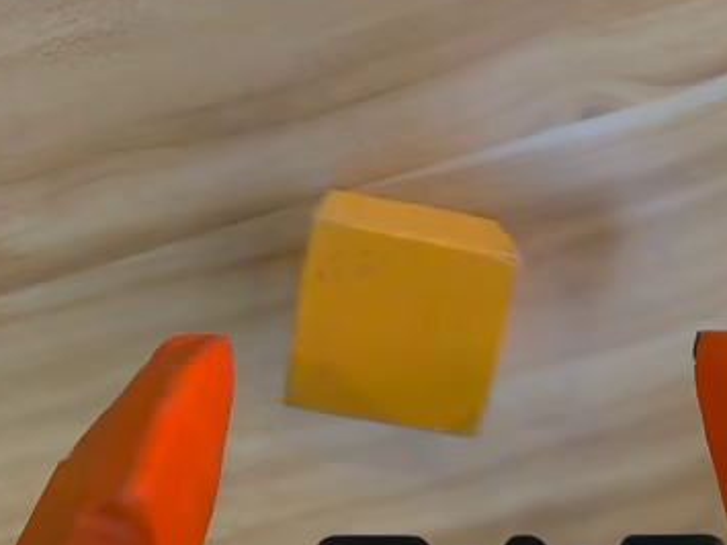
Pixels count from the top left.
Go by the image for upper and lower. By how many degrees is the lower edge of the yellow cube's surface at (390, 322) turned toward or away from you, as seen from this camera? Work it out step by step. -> Normal (right, down, forward): x=-0.07, y=0.25, z=-0.97
Result: Away by 18 deg.
